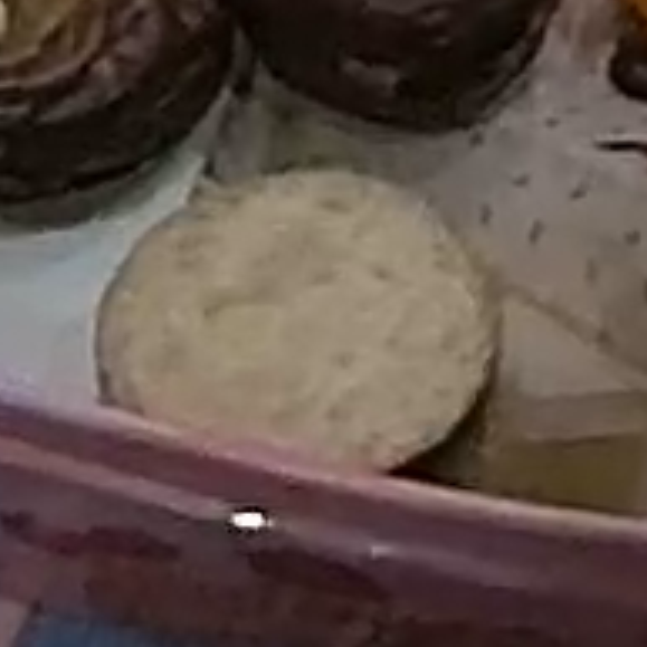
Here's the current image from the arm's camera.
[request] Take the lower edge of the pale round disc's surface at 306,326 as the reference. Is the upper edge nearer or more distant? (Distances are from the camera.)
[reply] more distant
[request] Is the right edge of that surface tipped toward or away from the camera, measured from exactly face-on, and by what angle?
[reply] away by 2 degrees
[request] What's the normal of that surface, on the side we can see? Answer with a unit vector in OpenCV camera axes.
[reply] x=0.03, y=-0.46, z=-0.89
